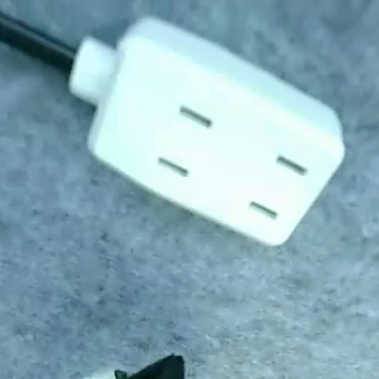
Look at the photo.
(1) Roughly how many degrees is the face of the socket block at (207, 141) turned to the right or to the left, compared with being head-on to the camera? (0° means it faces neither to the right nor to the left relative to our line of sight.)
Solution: 8 degrees left
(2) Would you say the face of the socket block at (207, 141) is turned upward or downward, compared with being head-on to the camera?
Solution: down
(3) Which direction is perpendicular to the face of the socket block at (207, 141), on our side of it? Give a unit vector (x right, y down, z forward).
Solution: [-0.15, 0.54, -0.83]
